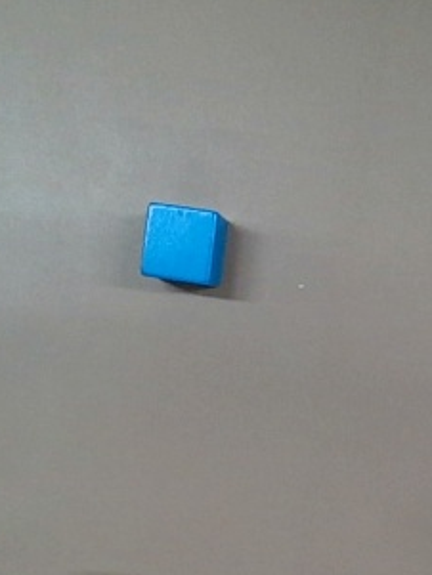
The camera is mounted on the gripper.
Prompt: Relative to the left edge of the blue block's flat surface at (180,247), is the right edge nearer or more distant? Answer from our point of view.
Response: nearer

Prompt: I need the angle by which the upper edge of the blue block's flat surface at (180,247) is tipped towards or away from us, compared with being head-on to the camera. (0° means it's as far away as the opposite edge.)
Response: away by 4 deg

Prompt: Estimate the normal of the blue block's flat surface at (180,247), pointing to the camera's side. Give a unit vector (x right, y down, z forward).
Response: [-0.14, -0.02, -0.99]

